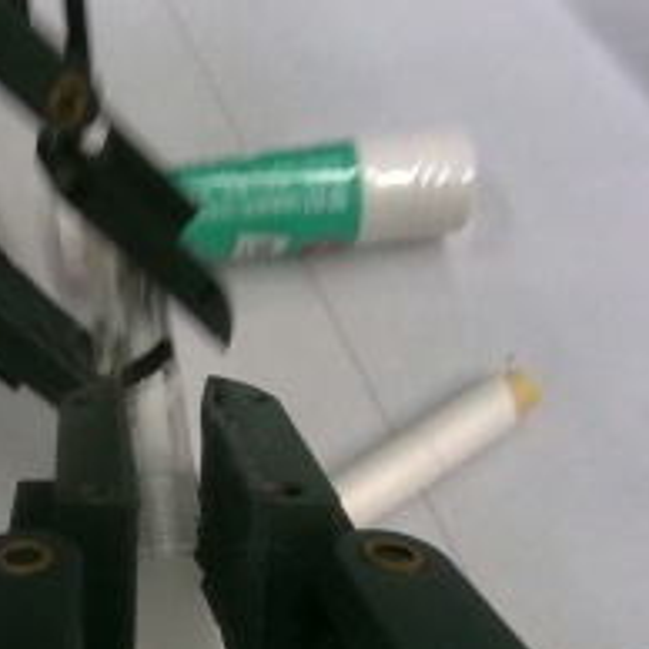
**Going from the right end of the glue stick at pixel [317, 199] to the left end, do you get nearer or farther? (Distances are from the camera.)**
nearer

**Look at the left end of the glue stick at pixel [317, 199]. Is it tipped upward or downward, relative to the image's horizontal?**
down

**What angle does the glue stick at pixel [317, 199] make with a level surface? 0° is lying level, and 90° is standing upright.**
0°

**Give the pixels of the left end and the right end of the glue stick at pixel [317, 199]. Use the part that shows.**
[174, 222] and [477, 174]

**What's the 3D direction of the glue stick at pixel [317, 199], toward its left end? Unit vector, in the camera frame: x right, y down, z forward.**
[-0.97, 0.13, -0.19]

